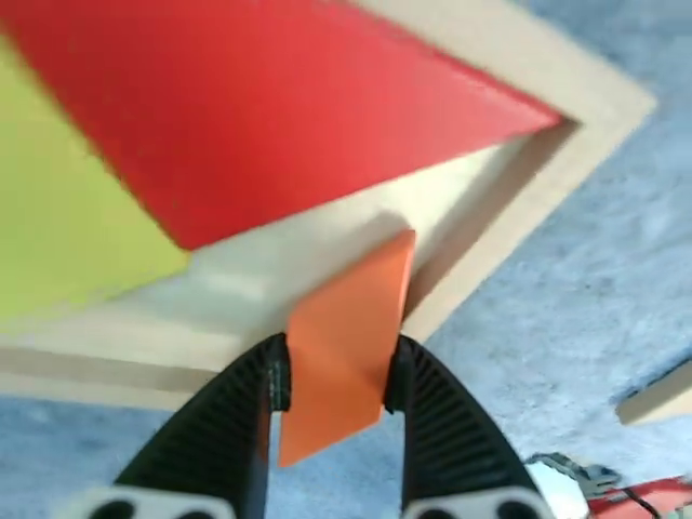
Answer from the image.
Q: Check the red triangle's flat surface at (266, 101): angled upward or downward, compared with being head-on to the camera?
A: Down
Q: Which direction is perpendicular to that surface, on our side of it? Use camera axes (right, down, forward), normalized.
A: x=0.12, y=0.70, z=-0.71
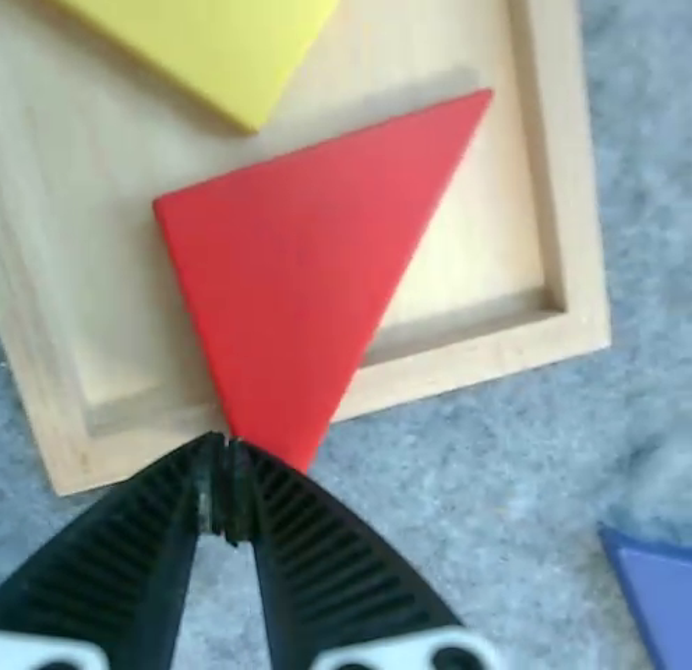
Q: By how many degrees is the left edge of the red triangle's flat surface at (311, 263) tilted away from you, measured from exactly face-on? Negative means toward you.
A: -8
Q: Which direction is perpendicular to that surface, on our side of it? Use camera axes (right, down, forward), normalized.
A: x=0.20, y=0.16, z=-0.97
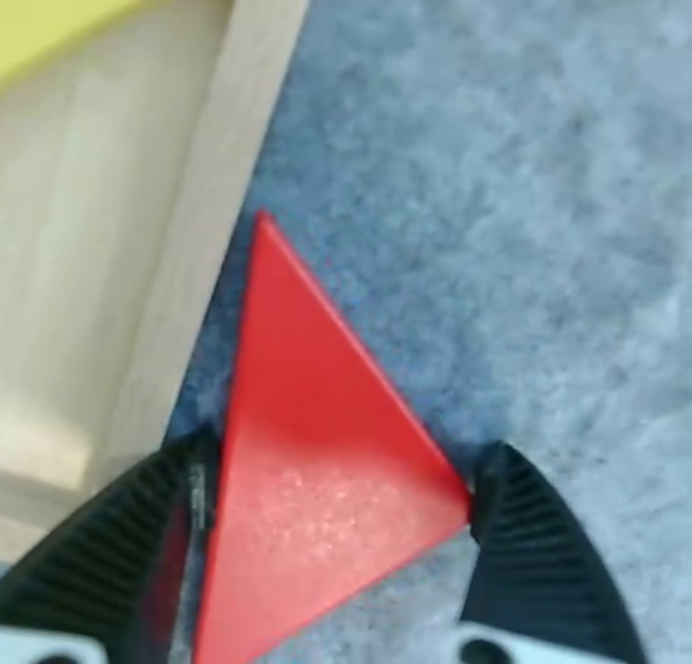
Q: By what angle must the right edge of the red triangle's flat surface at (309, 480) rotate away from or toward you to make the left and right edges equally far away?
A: Turn it toward me by 2°
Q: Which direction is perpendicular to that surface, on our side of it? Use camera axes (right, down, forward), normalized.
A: x=0.09, y=0.29, z=-0.95
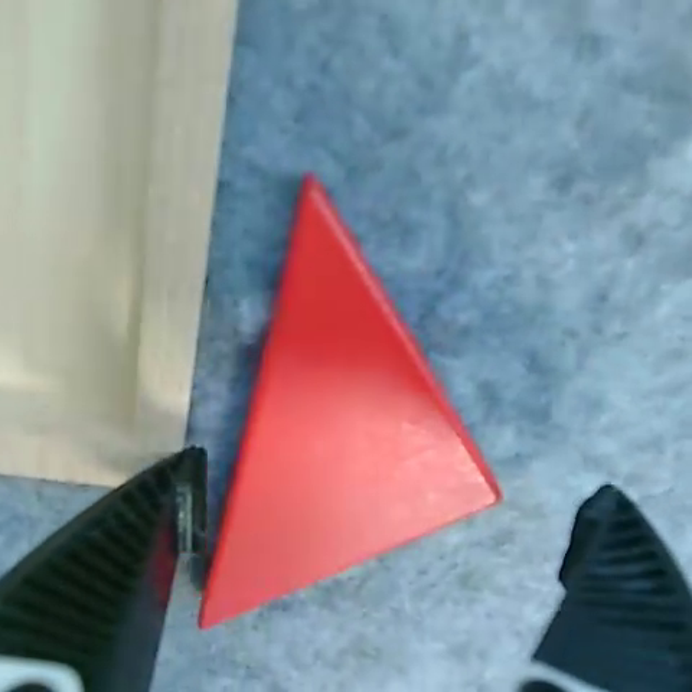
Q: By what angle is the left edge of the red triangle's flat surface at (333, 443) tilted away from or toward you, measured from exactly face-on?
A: Toward by 5°
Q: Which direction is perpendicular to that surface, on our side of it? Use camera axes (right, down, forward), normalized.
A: x=0.09, y=0.40, z=-0.91
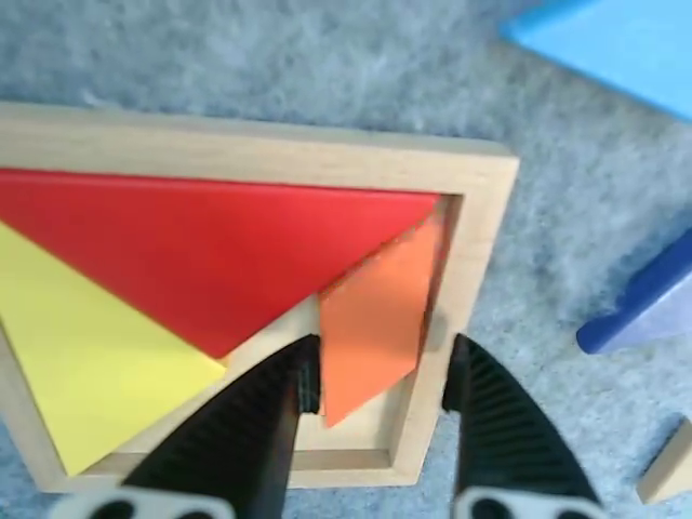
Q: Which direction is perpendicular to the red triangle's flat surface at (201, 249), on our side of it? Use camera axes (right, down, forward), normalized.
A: x=0.08, y=0.59, z=-0.81
